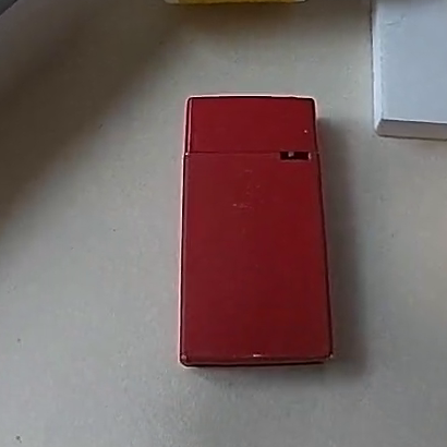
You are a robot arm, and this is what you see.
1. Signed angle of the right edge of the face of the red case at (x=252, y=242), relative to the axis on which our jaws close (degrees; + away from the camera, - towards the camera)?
1
